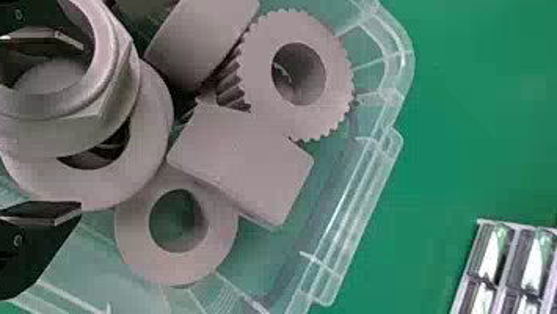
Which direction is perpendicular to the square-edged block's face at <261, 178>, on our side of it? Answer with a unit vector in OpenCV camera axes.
(0.49, -0.07, -0.87)

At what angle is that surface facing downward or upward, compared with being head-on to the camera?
1 degree up

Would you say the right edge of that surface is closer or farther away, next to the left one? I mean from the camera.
Farther away

